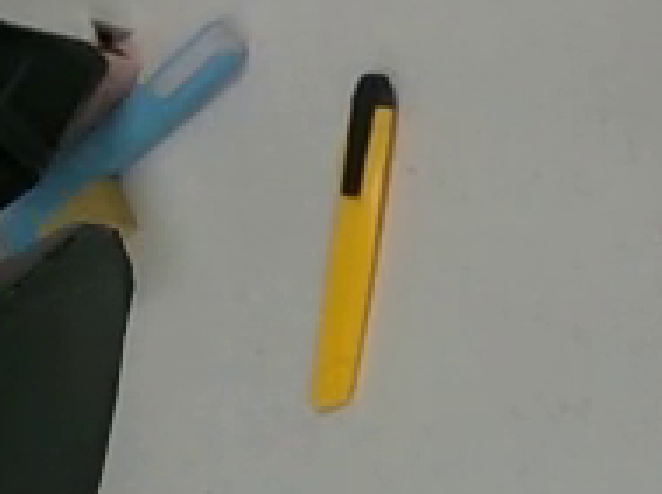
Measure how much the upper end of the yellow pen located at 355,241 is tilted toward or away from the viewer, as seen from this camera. toward by 1°
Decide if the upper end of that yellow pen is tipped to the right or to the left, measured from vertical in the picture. right
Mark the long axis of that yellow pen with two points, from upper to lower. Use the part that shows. 379,74 and 331,413
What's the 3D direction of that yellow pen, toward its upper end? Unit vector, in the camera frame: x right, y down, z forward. x=0.14, y=-0.99, z=-0.02
